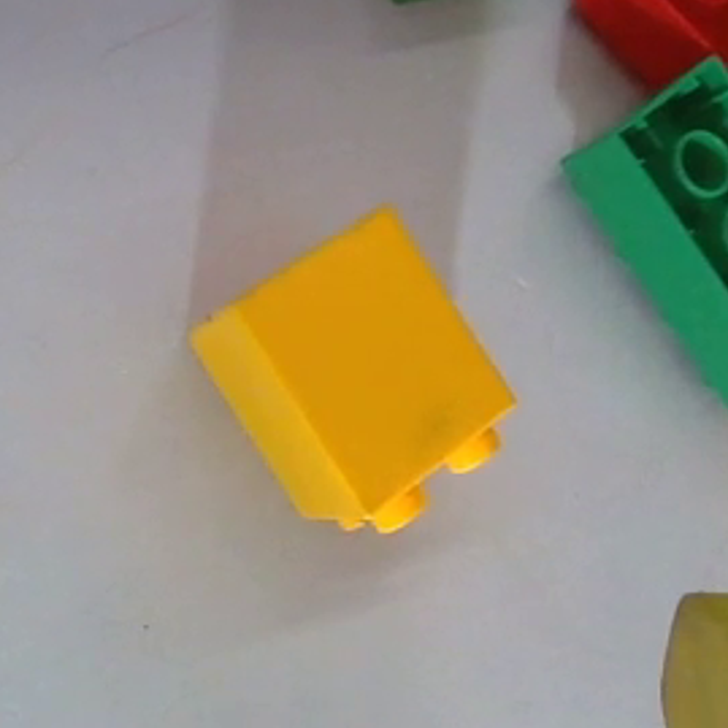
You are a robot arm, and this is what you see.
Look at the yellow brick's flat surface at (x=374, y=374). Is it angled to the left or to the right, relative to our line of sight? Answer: to the right
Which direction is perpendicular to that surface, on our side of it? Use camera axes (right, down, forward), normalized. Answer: (0.35, -0.12, -0.93)
